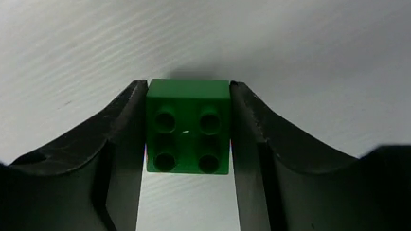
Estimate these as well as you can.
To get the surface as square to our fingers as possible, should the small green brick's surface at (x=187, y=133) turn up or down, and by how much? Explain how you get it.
Normal (right, down, forward): [-0.02, 0.41, -0.91]
Fingers: [-0.02, -0.87, 0.49]
Result: Turn it down by 37°
